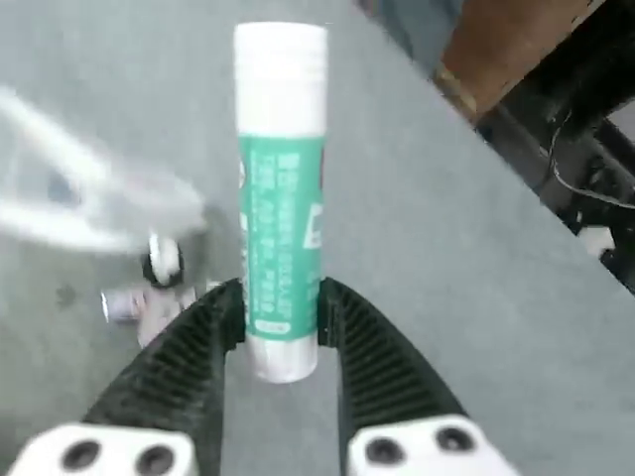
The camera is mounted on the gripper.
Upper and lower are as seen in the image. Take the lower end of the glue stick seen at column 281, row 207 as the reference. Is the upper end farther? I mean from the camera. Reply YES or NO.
NO
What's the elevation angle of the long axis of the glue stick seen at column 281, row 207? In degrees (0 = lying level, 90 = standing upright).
37°.
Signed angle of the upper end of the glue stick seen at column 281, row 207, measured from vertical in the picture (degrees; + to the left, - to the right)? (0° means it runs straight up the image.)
0
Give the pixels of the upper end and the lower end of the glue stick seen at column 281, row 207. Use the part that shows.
column 281, row 22 and column 281, row 383
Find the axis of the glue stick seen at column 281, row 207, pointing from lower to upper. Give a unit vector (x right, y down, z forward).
[0.02, -0.95, -0.30]
